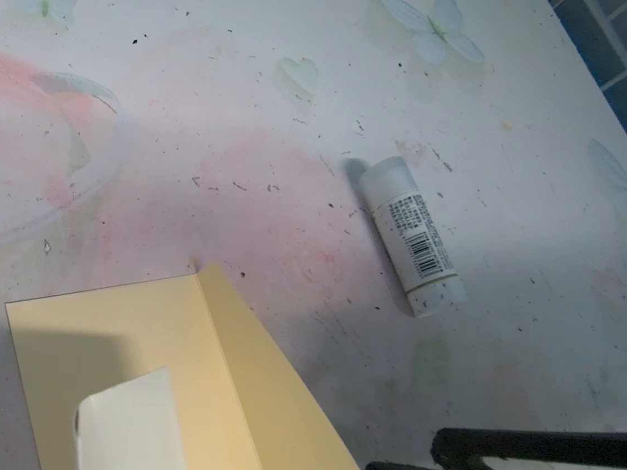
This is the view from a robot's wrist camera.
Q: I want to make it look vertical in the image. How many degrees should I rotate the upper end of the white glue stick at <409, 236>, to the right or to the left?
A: Turn it to the right by 24 deg.
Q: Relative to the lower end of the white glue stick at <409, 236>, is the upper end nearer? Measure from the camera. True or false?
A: False.
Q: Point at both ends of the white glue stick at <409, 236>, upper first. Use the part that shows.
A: <376, 163> and <442, 310>
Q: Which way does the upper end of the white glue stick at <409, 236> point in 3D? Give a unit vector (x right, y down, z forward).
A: (-0.38, -0.87, 0.30)
